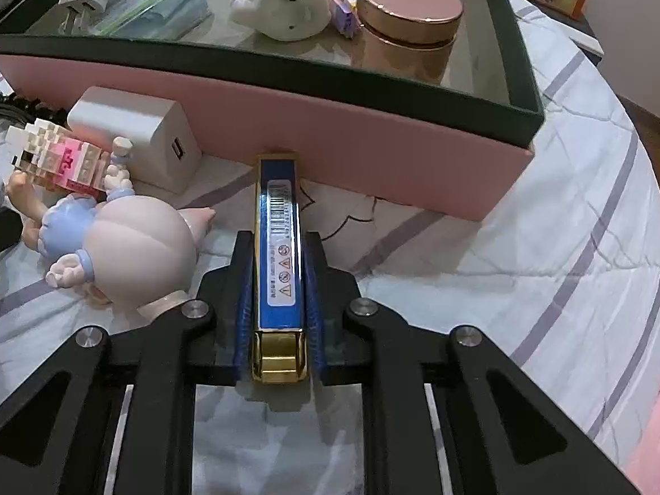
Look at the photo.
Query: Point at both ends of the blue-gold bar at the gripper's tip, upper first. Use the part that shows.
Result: (277, 154) and (280, 383)
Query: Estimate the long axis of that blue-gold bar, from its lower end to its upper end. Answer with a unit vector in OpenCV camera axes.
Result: (-0.08, -0.93, 0.36)
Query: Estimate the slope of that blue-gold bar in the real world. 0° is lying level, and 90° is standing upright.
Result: 2 deg
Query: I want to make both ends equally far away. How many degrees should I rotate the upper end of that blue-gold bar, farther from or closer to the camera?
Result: turn it closer to the camera by 20 deg
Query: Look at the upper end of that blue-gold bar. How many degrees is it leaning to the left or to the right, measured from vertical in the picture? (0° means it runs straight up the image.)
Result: left by 1 deg
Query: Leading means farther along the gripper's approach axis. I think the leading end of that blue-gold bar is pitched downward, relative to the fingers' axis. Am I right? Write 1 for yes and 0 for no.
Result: 0
